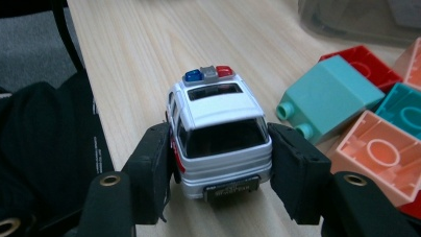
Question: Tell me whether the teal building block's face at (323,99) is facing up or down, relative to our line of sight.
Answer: Up.

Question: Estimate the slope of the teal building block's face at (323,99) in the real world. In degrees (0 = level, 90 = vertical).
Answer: 45 deg.

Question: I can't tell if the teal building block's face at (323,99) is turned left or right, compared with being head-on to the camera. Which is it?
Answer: Left.

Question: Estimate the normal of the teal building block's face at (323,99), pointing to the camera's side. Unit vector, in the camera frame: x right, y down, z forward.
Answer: x=-0.59, y=-0.14, z=-0.79

